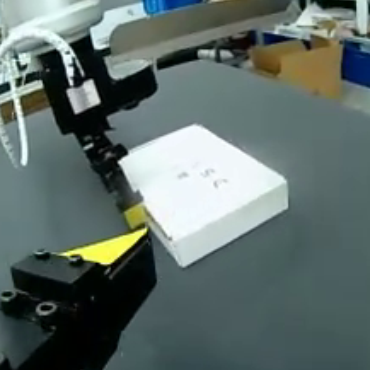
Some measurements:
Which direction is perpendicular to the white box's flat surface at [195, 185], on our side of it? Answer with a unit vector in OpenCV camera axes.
[-0.21, -0.80, -0.56]

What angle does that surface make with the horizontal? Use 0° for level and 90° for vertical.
1°

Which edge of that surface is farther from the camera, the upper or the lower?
upper

